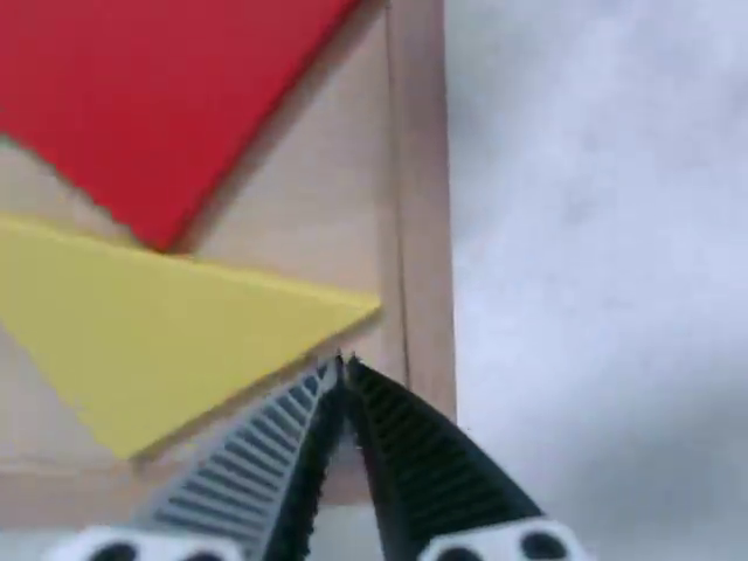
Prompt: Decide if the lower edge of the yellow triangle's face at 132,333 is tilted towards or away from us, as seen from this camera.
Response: Away

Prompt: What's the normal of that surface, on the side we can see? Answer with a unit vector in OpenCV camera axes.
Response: (0.01, 0.21, -0.98)

